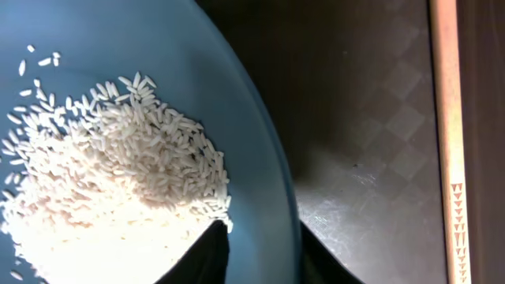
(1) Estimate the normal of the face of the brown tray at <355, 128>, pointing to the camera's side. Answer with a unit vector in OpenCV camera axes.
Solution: [-0.08, 0.19, -0.98]
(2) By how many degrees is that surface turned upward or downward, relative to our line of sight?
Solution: 9 degrees downward
